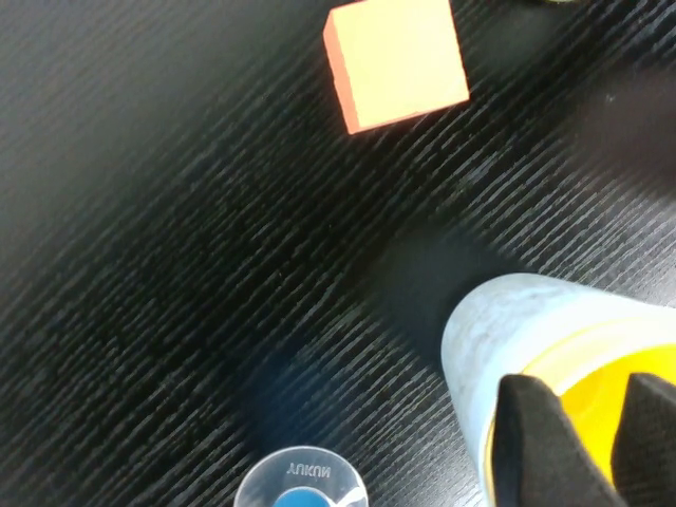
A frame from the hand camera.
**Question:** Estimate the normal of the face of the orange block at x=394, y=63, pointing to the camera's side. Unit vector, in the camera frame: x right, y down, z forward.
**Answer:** [0.08, 0.10, -0.99]

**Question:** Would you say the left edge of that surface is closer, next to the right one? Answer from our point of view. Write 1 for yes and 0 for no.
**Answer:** 1

